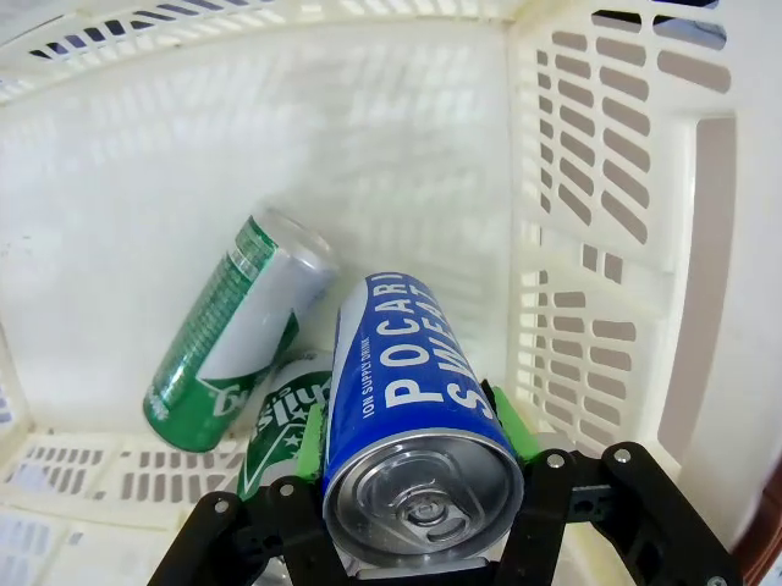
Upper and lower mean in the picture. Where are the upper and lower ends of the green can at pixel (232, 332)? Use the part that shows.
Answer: (299, 223) and (170, 444)
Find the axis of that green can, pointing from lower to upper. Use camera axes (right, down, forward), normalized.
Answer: x=0.57, y=-0.81, z=-0.11
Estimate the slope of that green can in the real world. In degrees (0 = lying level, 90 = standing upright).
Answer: 5°.
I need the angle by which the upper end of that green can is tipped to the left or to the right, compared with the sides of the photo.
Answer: 30° to the right.
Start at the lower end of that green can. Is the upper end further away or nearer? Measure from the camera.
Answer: Nearer.
